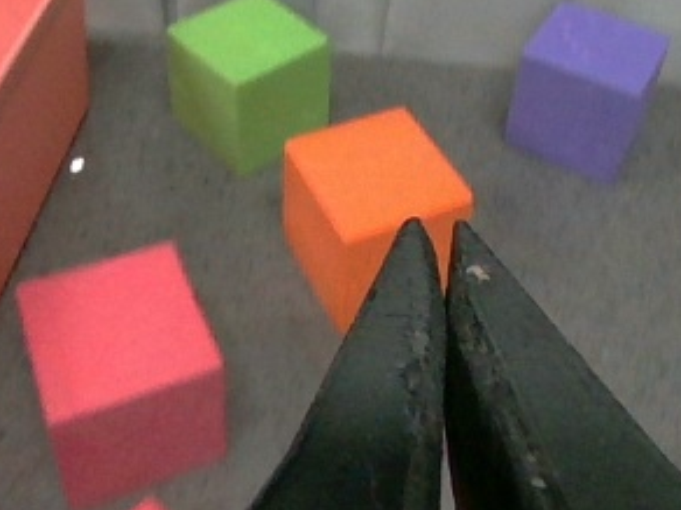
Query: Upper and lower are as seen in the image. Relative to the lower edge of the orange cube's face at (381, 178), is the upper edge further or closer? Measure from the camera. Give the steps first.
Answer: Normal (right, down, forward): (0.05, -0.68, -0.74)
Result: further
